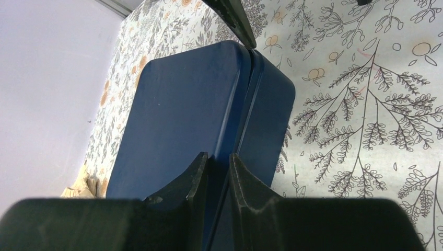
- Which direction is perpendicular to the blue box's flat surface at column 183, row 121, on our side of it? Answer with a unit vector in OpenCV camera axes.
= (-0.72, -0.24, -0.65)
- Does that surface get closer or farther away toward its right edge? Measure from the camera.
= Closer
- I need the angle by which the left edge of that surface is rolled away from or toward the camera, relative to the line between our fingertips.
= 46° away from the camera
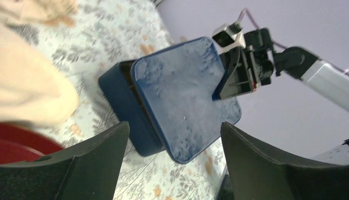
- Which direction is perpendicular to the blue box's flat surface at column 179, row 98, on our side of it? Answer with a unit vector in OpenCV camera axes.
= (0.53, -0.11, -0.84)
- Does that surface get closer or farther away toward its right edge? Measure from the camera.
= Farther away
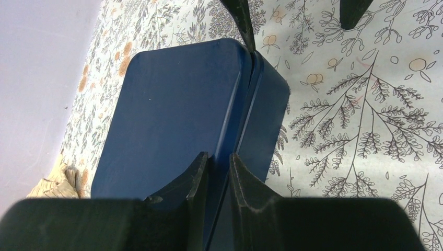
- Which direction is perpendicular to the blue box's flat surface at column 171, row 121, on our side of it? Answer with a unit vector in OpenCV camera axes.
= (-0.64, -0.22, -0.73)
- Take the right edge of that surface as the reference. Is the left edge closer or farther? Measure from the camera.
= Farther
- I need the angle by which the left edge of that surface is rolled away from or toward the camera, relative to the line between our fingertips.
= 40° away from the camera
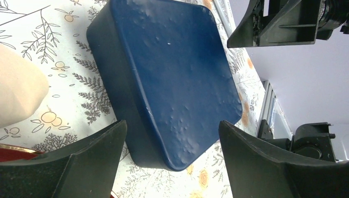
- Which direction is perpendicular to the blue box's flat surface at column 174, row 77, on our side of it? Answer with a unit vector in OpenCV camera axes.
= (0.68, -0.21, -0.71)
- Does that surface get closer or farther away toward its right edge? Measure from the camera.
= Farther away
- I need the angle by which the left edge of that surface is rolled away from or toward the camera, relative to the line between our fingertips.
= 43° toward the camera
